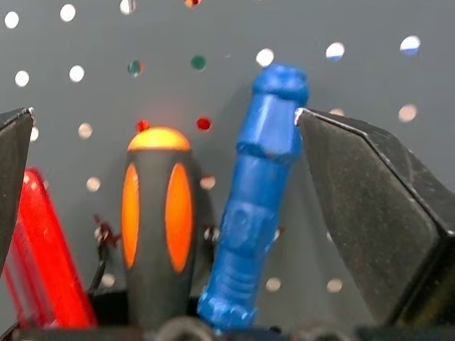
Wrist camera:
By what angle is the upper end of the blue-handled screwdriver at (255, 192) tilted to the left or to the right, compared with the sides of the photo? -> 13° to the right.
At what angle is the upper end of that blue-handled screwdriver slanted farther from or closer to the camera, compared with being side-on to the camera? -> 7° closer to the camera.
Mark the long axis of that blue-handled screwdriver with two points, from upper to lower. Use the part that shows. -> (283, 65) and (223, 329)
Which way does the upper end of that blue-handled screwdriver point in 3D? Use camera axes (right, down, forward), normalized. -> x=0.23, y=-0.97, z=-0.08
